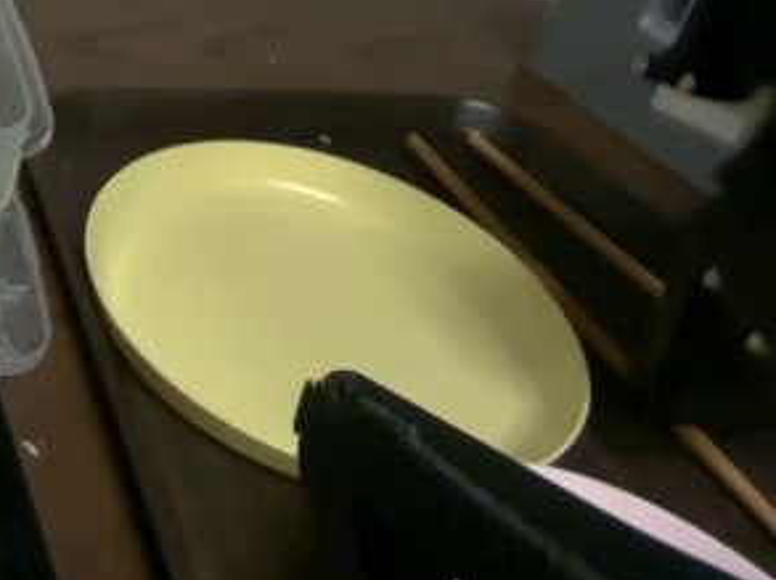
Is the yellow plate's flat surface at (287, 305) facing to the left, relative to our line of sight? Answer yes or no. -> no
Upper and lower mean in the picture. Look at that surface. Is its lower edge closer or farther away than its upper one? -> closer
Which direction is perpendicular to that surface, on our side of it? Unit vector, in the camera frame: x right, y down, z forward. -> [0.37, -0.72, -0.59]
